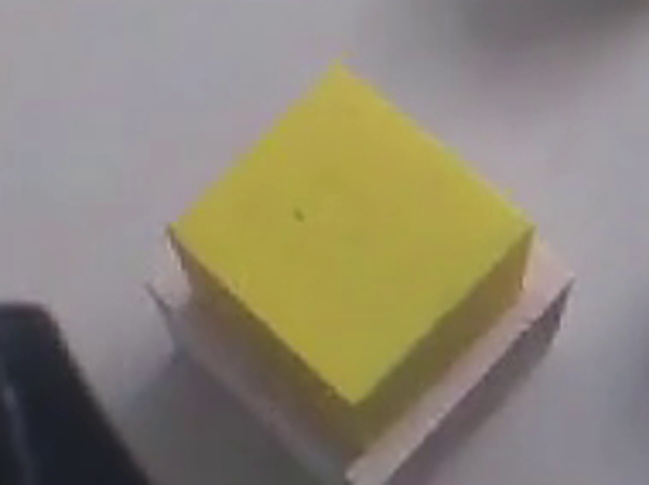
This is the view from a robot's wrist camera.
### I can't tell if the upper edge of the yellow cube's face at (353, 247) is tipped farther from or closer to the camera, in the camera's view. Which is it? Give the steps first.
Normal (right, down, forward): x=-0.03, y=-0.28, z=-0.96
Result: Farther from the camera.

